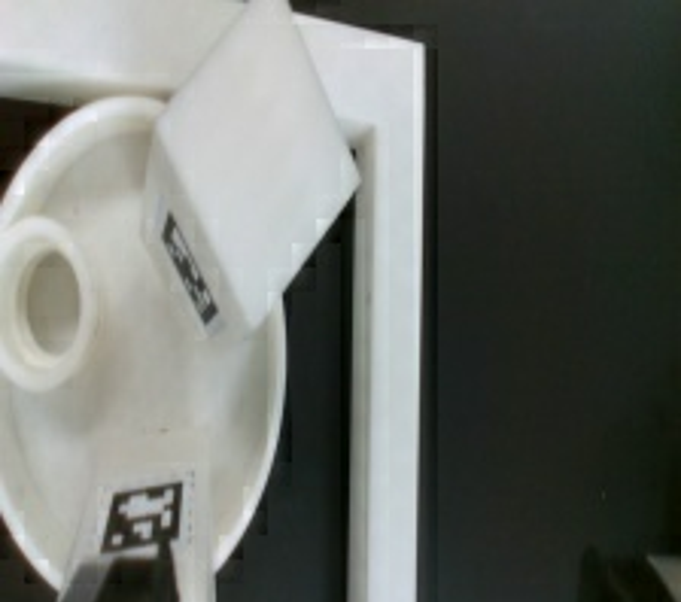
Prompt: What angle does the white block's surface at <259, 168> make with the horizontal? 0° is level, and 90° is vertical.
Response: 1 degree

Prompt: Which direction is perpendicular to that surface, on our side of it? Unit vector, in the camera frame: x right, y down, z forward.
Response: (0.25, 0.01, -0.97)

